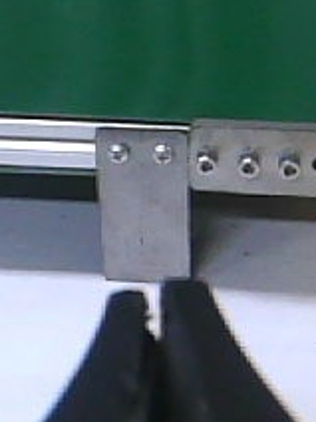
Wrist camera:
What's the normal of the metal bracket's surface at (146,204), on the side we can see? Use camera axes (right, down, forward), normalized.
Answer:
x=-0.12, y=0.60, z=-0.79
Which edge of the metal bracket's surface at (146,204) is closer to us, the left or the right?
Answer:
Right.
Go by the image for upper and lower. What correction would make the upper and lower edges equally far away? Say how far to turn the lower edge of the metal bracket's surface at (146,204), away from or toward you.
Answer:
Turn it toward me by 37 deg.
